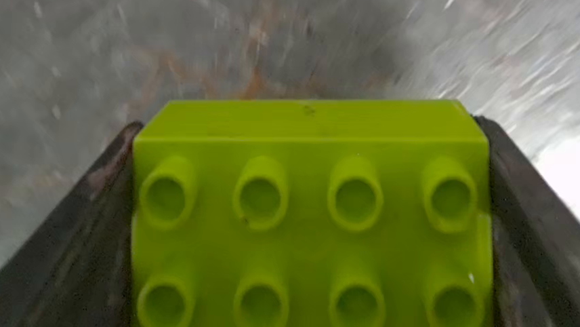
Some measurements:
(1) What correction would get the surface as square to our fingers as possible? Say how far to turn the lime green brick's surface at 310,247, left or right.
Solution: Turn it 2 degrees right.
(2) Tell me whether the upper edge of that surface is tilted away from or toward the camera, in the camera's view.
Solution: Toward.
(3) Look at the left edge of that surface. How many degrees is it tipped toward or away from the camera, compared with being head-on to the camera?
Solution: 1 degree away.
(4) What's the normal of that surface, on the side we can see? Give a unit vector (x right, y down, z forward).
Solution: (-0.06, 0.36, -0.93)
